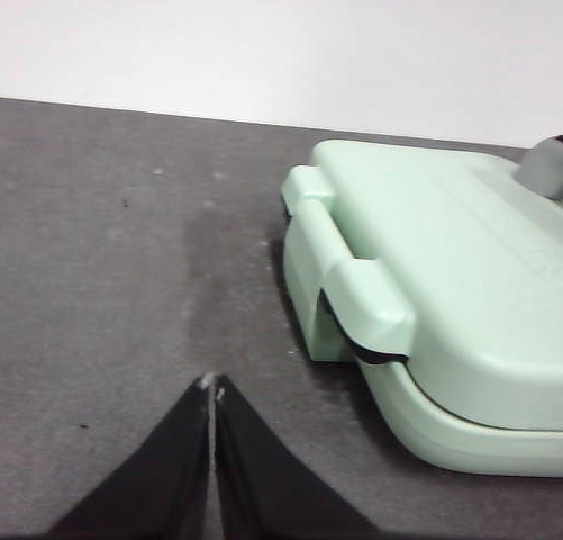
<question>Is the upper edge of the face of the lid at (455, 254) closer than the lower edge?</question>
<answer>no</answer>
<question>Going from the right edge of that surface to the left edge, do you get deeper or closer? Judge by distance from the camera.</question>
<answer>closer</answer>
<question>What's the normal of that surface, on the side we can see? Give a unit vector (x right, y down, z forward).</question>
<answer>[0.16, -0.83, -0.53]</answer>
